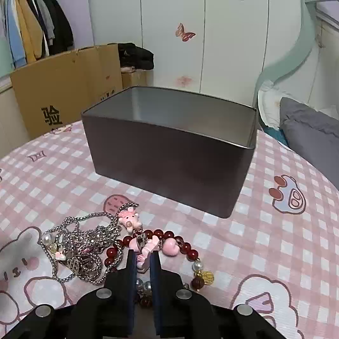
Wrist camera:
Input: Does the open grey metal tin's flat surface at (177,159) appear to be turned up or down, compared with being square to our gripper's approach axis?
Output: Down
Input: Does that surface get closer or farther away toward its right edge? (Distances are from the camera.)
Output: Closer
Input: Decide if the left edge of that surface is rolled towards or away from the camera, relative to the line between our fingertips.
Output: Away
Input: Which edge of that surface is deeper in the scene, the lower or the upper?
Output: Lower
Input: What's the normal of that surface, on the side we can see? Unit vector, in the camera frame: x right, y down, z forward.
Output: [-0.40, 0.55, -0.73]
